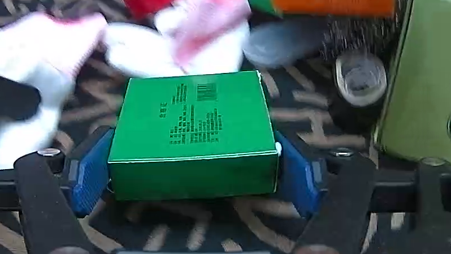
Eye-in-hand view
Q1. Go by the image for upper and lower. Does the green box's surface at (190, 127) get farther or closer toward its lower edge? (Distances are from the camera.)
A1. Closer

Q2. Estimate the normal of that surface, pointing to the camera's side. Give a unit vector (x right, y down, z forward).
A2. (-0.04, -0.76, -0.65)

